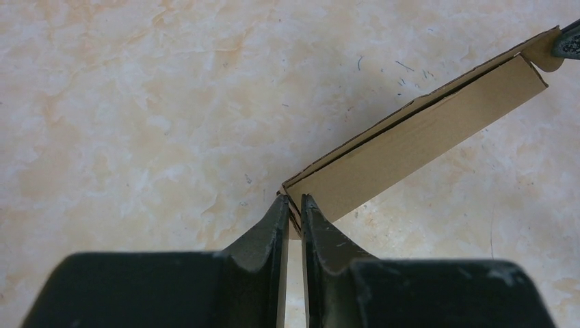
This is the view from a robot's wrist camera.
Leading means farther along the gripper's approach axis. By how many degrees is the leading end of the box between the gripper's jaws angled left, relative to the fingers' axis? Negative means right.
-60
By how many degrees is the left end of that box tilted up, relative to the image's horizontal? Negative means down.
-30
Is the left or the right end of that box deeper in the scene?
Right.
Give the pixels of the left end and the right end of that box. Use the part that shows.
(278, 215) and (572, 44)
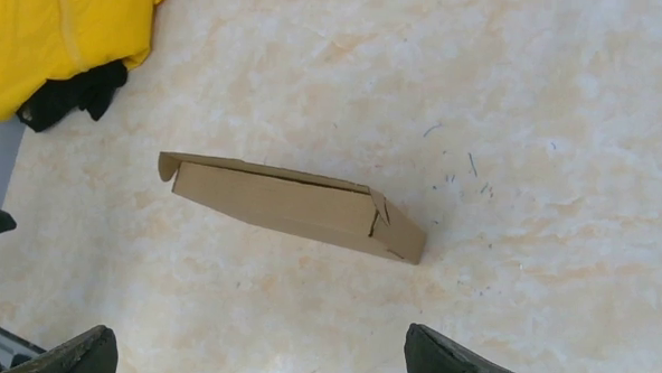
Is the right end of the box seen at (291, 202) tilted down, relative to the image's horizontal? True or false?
True.
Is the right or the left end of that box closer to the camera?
Right.
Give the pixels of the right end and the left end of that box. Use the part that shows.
(427, 237) and (156, 168)
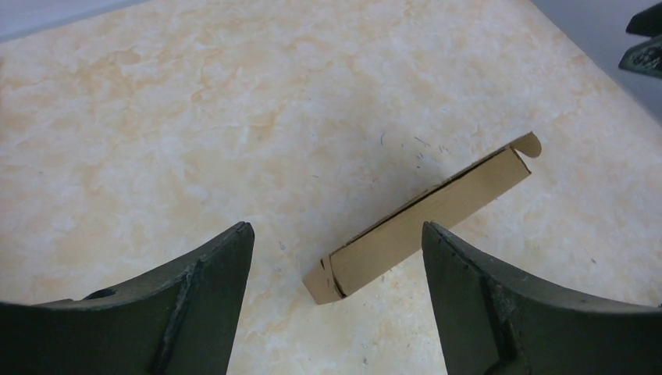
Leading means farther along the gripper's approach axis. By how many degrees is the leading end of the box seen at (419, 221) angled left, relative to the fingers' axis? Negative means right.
-55
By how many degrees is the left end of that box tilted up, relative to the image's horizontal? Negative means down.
-34
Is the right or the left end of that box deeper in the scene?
Right.
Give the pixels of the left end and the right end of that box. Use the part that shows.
(310, 294) and (539, 140)
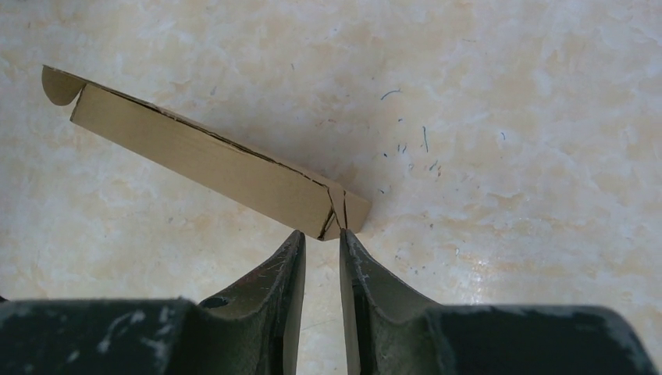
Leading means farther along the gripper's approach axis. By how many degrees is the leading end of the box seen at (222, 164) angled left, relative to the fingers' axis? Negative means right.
63
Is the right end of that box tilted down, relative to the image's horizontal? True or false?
True.
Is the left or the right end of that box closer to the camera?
Right.
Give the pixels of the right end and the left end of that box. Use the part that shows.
(361, 227) and (36, 80)
